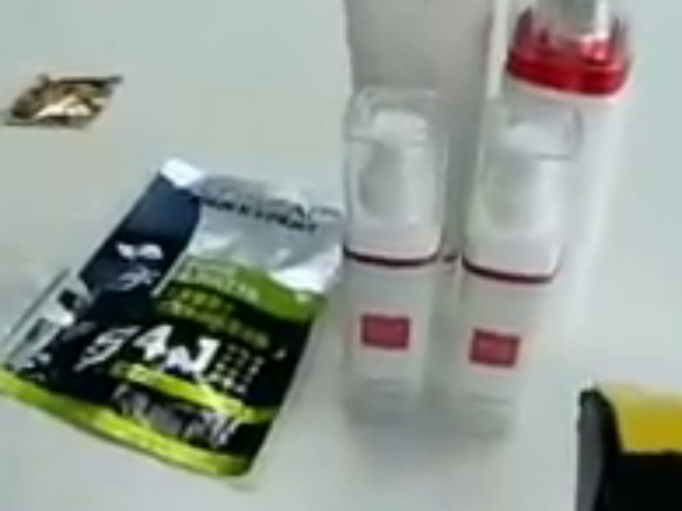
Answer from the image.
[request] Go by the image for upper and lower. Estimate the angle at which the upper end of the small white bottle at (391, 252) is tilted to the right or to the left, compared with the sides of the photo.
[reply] right by 2 degrees
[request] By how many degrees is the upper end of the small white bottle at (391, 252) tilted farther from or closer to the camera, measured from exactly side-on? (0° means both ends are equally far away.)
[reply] closer by 39 degrees
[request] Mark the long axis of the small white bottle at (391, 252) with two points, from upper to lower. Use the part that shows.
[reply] (394, 89) and (381, 414)
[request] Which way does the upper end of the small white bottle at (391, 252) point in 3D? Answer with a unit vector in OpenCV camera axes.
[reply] [-0.02, -0.79, -0.61]
